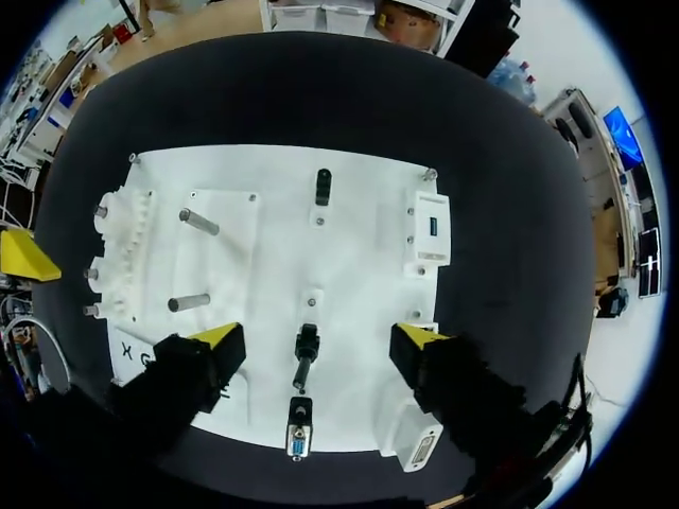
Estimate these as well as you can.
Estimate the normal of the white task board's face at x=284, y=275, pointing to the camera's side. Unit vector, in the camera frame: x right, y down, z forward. [0.12, -0.09, -0.99]
